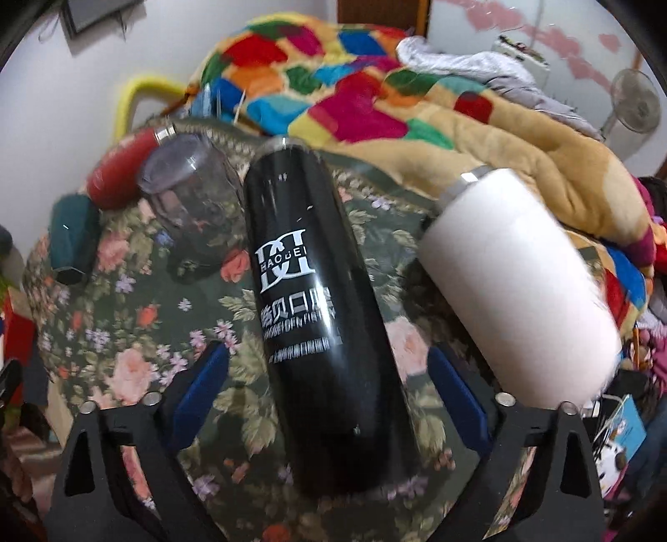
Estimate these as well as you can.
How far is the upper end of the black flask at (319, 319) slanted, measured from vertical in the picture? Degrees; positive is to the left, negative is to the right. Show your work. Ends: upper (282, 140); lower (361, 495)
Result: 13
